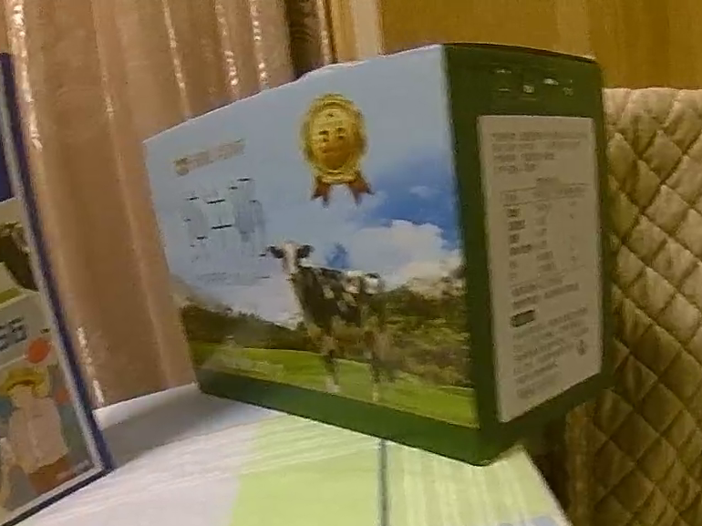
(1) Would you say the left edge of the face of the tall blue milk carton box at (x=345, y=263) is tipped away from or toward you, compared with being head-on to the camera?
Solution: Away from me.
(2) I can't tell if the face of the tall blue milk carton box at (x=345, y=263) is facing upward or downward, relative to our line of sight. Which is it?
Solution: Downward.
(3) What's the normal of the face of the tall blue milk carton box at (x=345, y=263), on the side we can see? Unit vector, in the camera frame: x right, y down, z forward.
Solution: [-0.74, 0.22, -0.64]
